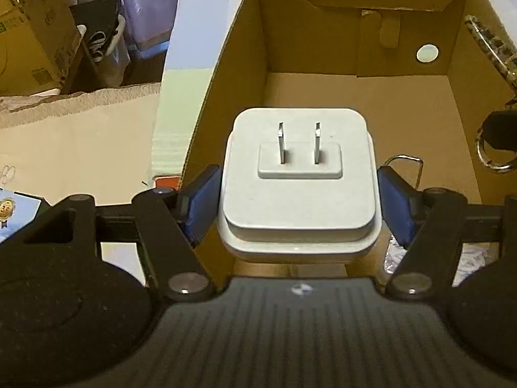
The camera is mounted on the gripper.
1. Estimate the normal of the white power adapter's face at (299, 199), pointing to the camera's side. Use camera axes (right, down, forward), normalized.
[-0.07, -0.51, -0.86]
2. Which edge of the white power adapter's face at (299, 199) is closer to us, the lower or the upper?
The lower edge.
